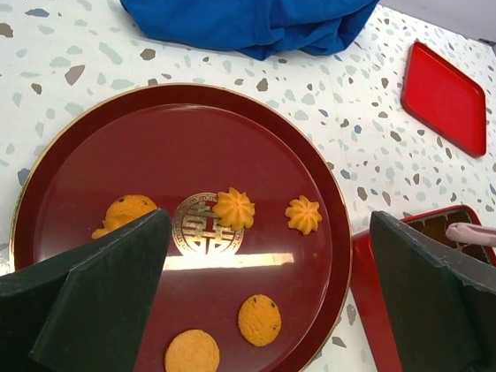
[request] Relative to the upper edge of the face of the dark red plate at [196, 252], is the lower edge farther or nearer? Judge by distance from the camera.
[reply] Nearer.
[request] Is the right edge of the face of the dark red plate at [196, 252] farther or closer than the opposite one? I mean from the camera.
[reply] Farther.
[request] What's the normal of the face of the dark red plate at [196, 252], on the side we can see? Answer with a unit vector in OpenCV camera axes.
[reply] [0.34, -0.35, -0.87]
